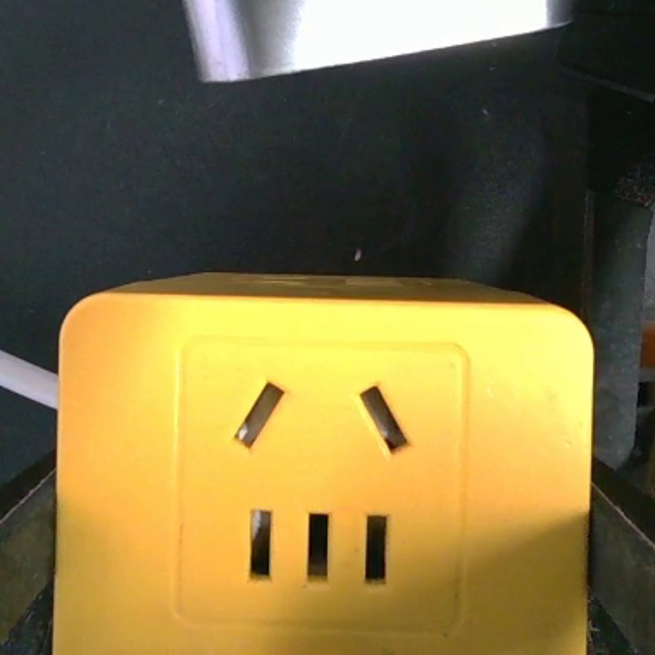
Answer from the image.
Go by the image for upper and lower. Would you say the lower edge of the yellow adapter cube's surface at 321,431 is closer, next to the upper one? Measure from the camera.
No

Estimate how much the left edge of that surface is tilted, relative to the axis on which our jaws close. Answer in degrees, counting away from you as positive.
1

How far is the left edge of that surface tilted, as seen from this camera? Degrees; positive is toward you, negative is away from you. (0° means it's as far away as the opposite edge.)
-2

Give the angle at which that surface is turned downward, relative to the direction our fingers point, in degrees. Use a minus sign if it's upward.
-27

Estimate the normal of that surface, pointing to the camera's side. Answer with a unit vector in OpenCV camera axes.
[-0.02, 0.09, -1.00]

